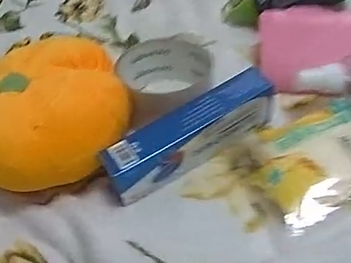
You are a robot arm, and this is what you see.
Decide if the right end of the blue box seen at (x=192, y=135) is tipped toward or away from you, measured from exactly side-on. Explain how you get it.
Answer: Ends: right (x=271, y=85); left (x=110, y=183)
Axis, left to right (right, down, forward): x=0.83, y=-0.49, z=0.27
Result: Away from me.
